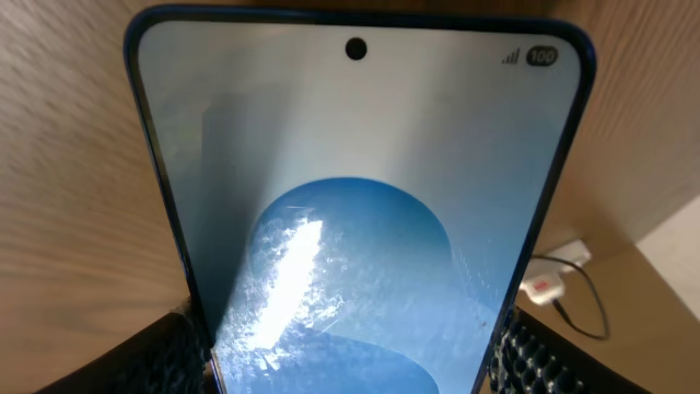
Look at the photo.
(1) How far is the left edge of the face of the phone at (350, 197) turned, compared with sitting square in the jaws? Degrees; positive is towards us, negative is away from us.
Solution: -2
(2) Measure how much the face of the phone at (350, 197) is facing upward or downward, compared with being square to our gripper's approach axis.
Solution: 0 degrees
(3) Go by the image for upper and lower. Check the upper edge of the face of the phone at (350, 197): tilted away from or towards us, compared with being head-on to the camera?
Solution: towards
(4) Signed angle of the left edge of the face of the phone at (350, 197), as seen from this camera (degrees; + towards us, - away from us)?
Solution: -3
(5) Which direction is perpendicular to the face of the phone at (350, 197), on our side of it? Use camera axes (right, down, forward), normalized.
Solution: (-0.05, 0.44, -0.90)
